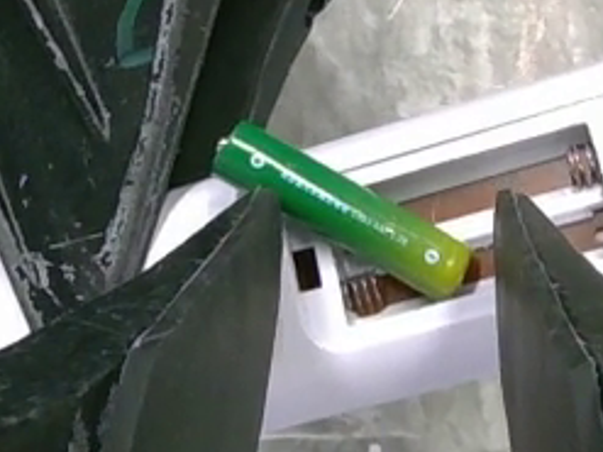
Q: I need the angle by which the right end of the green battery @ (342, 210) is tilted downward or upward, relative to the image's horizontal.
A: 30 degrees downward.
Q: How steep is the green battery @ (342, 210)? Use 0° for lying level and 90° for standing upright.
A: 1 degree.
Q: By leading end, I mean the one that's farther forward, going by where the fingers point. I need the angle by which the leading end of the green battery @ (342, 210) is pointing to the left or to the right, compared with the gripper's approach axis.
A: 63 degrees to the left.
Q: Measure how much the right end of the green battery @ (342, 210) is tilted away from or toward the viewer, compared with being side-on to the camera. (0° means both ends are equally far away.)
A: 7 degrees toward the viewer.
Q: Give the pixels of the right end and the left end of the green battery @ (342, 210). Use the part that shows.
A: (463, 279) and (221, 140)
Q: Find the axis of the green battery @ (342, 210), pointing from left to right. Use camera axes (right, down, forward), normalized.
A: (0.85, 0.50, -0.15)
